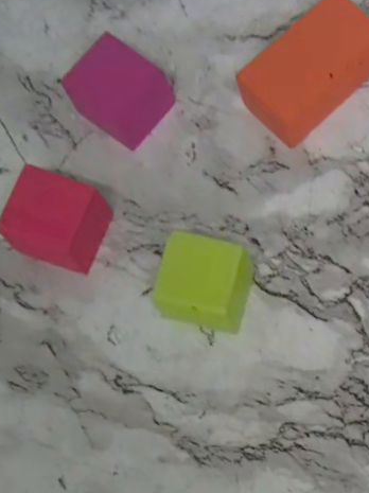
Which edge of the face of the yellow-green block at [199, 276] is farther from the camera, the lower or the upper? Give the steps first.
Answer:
Normal (right, down, forward): x=-0.32, y=-0.54, z=-0.78
Result: The upper edge.
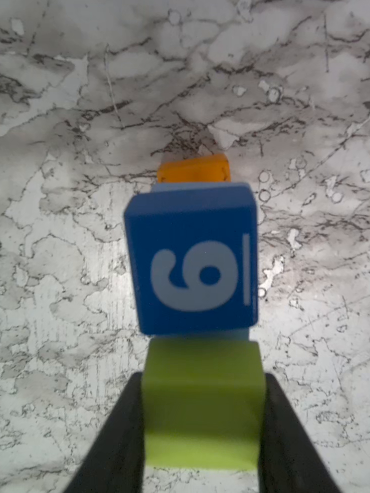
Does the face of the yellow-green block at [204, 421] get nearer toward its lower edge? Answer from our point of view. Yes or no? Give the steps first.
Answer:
Normal (right, down, forward): x=-0.03, y=0.37, z=-0.93
Result: No.
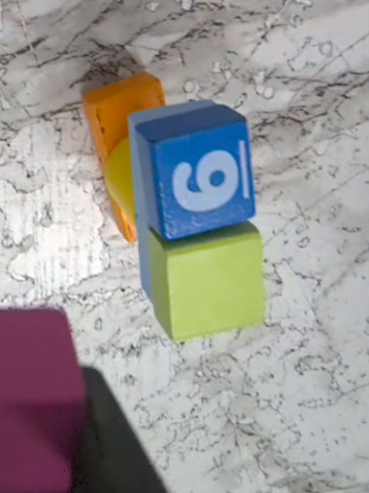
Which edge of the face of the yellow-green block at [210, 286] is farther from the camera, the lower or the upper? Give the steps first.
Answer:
Normal (right, down, forward): x=0.40, y=0.45, z=-0.80
Result: The lower edge.
